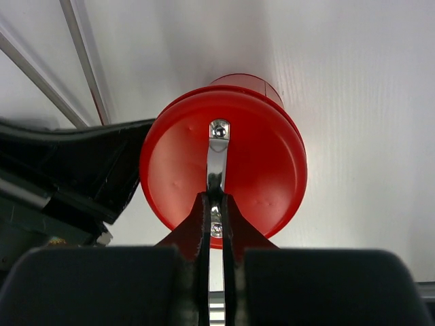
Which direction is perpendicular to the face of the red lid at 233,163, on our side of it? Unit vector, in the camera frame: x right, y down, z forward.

(-0.10, 0.33, -0.94)

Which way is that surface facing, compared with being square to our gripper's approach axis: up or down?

Up.

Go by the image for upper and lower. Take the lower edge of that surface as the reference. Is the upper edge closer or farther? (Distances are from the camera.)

Closer.

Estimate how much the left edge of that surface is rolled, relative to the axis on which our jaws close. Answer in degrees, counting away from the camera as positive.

5

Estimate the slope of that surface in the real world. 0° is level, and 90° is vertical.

4 degrees.

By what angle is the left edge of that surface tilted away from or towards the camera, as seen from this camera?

Away by 2 degrees.

